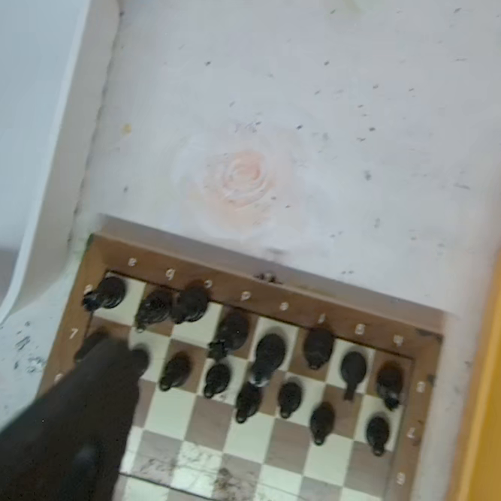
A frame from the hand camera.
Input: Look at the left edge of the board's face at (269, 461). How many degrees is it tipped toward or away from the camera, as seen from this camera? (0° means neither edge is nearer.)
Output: 9 degrees away
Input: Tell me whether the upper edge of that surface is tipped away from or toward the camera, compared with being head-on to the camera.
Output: Toward
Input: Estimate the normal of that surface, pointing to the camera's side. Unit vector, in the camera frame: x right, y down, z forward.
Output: x=-0.21, y=0.13, z=-0.97
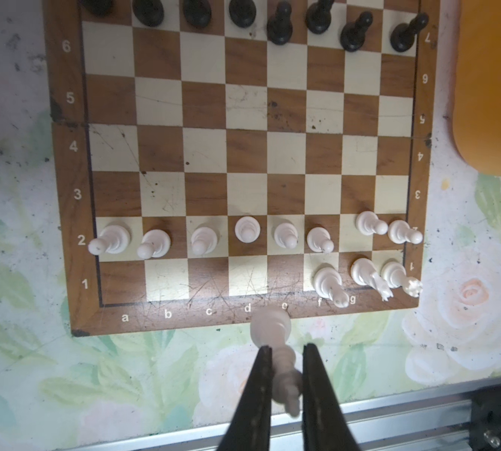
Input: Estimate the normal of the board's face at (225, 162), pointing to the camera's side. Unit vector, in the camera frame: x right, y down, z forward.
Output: x=0.02, y=0.15, z=-0.99
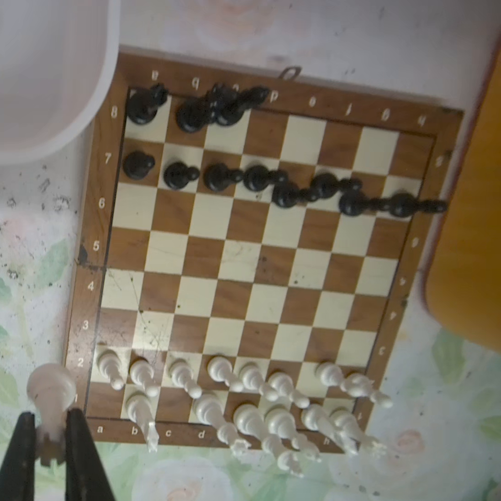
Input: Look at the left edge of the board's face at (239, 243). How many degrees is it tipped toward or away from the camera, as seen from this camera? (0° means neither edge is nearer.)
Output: 35 degrees toward
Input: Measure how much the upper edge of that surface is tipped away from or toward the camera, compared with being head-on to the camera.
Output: 10 degrees toward
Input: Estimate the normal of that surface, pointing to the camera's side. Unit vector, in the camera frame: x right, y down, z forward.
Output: x=0.59, y=0.17, z=-0.79
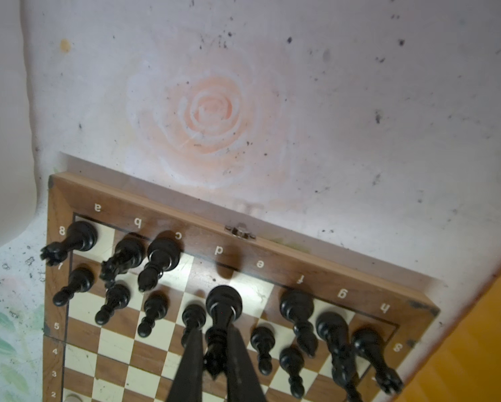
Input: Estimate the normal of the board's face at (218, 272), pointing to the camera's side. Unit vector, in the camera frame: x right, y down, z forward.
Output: x=0.03, y=0.27, z=-0.96
